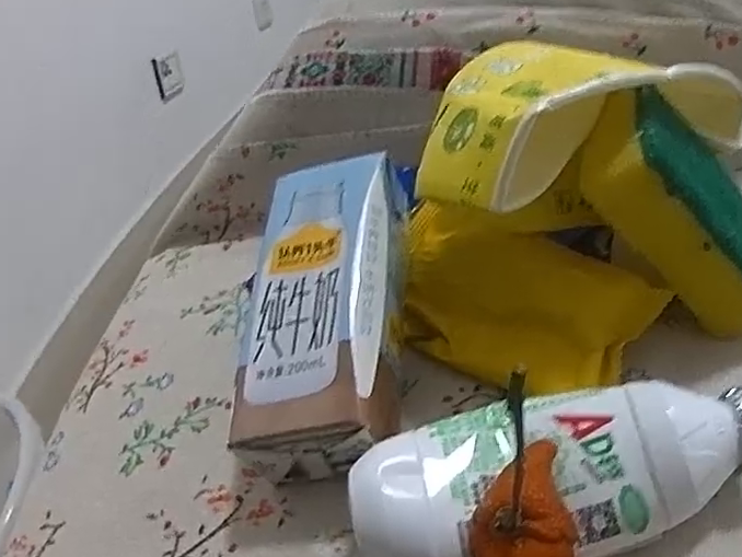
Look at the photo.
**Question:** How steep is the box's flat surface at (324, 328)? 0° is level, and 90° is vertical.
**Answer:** 16 deg

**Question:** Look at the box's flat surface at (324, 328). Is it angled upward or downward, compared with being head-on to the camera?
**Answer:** up

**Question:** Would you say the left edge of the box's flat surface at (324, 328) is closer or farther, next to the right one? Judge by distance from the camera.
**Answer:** farther

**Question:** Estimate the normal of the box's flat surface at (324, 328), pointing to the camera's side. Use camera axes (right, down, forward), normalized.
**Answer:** [-0.37, -0.62, -0.69]

